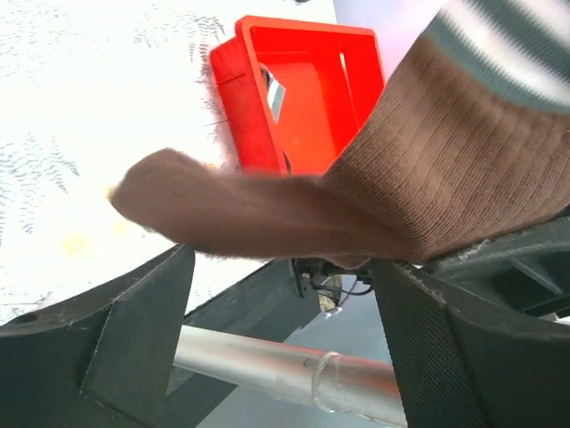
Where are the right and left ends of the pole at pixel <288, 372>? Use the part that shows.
<408, 401> and <177, 344>
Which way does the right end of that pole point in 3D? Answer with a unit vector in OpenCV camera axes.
x=0.86, y=-0.01, z=-0.51
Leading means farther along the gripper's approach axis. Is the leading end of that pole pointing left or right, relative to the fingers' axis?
left
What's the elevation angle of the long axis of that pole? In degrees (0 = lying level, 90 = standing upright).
83 deg
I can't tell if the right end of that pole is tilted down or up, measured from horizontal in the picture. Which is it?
down
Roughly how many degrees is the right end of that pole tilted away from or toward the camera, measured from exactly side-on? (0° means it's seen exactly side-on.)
toward by 30 deg
